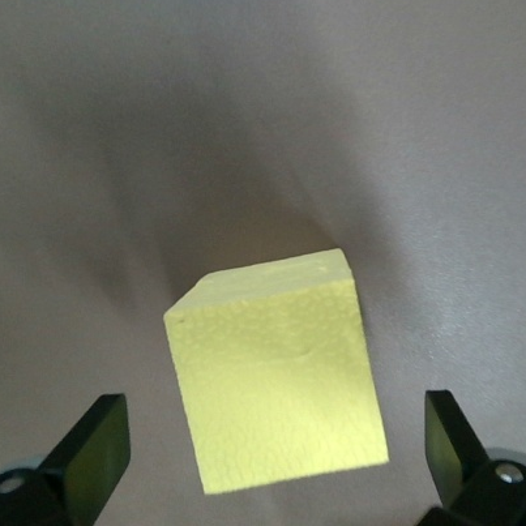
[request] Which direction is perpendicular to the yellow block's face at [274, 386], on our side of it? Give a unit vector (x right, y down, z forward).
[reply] (-0.10, 0.16, -0.98)
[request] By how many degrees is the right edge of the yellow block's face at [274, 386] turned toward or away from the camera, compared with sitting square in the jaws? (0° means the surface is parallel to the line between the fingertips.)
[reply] 1 degree toward
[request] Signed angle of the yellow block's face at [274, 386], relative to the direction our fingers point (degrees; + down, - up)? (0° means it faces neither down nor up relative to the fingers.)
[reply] -3
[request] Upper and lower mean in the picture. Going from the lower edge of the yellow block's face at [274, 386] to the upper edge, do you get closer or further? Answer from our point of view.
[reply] Closer
